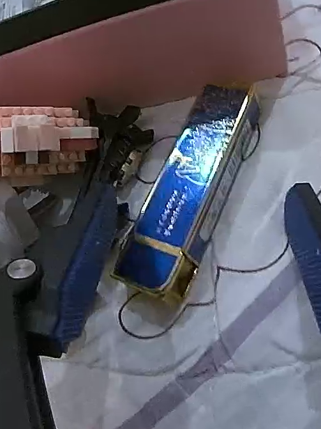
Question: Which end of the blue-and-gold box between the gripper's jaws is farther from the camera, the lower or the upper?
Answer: upper

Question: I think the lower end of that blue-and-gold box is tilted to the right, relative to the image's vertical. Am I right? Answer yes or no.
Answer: no

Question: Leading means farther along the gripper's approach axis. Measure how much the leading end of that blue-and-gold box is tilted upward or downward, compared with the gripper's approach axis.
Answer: 40° up

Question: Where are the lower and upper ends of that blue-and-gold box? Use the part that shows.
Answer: (x=144, y=292) and (x=237, y=81)

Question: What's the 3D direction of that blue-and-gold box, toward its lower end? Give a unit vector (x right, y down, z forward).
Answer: [-0.41, 0.88, -0.24]

